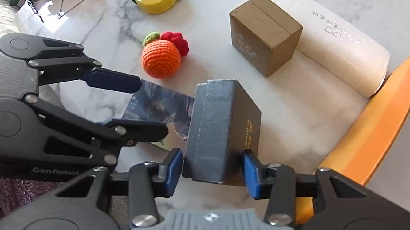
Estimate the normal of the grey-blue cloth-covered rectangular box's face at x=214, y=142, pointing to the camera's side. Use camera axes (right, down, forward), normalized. (-0.32, -0.36, -0.87)
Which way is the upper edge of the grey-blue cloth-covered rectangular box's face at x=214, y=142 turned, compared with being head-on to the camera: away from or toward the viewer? away from the viewer
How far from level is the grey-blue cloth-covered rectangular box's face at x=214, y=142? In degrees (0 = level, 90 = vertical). 13°
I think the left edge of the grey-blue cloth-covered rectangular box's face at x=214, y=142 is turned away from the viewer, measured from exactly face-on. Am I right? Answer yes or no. yes
